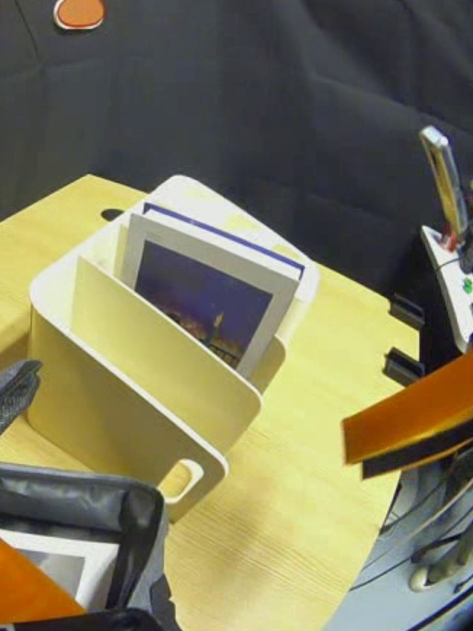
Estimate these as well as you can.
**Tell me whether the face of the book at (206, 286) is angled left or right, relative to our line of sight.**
Left

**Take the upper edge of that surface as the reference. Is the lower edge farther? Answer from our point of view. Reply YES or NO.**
YES

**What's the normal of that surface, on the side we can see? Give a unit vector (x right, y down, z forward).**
(-0.28, 0.44, -0.85)

